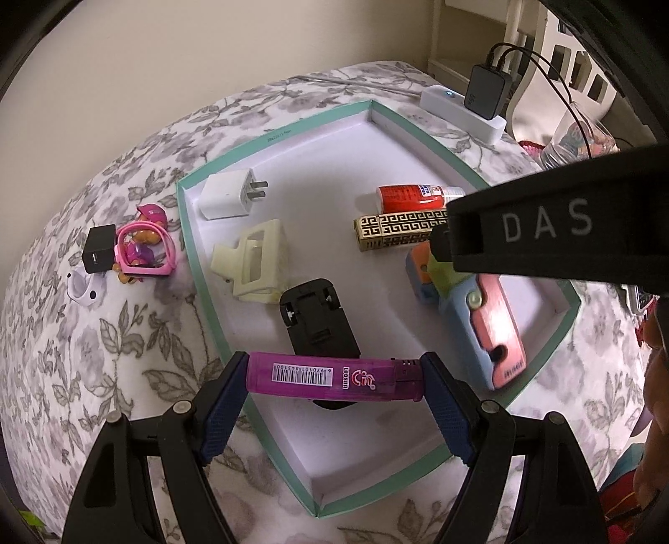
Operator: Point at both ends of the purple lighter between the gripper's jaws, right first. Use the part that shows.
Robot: 423,378 and 246,373
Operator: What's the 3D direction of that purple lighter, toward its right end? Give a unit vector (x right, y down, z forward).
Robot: (1.00, 0.03, -0.01)
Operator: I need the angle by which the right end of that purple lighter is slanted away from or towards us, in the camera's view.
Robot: 1 degree away
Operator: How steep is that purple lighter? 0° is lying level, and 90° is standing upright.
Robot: 5 degrees
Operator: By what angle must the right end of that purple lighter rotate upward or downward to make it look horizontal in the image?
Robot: turn it 2 degrees up
